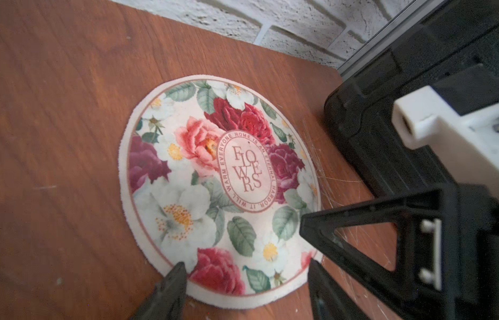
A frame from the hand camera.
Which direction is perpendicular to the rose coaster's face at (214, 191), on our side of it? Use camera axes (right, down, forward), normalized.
(0.53, -0.41, -0.74)
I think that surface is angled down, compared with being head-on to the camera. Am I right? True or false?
false
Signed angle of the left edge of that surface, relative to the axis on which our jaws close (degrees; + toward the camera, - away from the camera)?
32
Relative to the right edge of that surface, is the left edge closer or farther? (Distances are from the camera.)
closer
